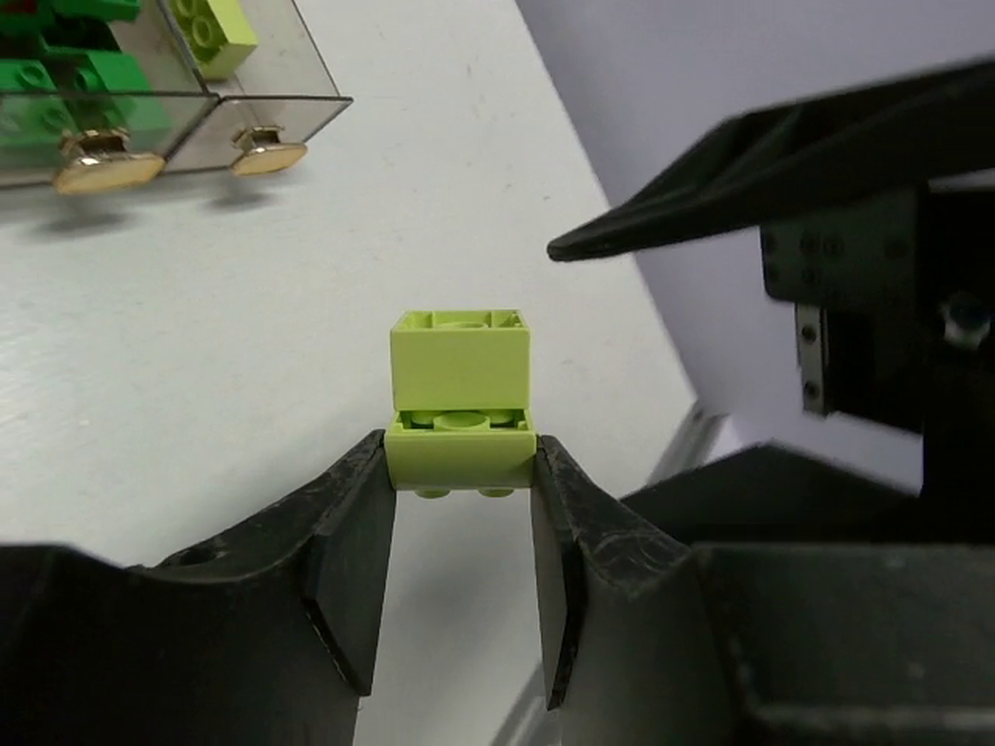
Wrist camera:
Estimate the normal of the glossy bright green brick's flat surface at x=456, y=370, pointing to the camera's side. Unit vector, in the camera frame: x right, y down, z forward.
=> x=0.06, y=0.18, z=-0.98
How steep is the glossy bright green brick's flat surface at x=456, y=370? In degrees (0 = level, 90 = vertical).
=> 54 degrees
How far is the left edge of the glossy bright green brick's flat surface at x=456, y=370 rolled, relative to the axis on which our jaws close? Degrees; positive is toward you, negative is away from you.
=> 3
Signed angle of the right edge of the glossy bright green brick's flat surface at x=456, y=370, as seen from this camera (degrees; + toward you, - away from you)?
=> 0
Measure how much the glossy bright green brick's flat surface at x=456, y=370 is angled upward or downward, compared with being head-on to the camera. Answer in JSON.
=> {"direction": "down", "degrees": 10}
